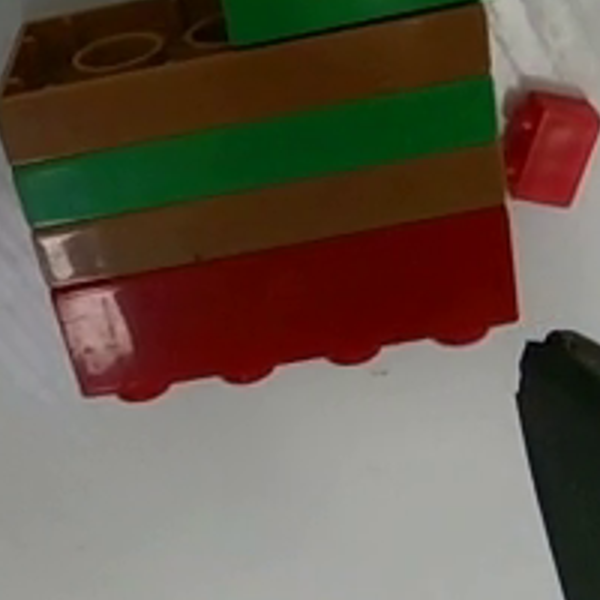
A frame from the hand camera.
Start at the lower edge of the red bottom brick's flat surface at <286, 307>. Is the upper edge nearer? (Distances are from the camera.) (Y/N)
Y
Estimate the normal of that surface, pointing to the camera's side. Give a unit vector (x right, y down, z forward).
x=0.08, y=0.53, z=-0.84
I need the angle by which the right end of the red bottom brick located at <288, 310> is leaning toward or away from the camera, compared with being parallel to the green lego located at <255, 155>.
0 degrees
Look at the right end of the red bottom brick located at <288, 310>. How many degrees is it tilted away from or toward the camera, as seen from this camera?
2 degrees toward
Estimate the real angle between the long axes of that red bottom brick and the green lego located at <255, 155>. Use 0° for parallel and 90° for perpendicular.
1 degree
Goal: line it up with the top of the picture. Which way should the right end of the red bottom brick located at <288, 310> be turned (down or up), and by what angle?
Turn it 10 degrees down
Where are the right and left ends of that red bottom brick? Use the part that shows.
<519, 267> and <62, 351>
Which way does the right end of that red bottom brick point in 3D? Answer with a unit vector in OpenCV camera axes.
x=0.98, y=-0.18, z=-0.02
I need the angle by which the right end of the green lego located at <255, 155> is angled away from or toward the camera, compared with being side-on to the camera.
2 degrees toward
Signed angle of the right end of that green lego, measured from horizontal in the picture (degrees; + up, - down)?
12
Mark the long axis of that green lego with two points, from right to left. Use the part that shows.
<496, 105> and <19, 204>
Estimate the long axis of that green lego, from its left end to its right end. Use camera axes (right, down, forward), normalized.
x=0.98, y=-0.19, z=-0.03
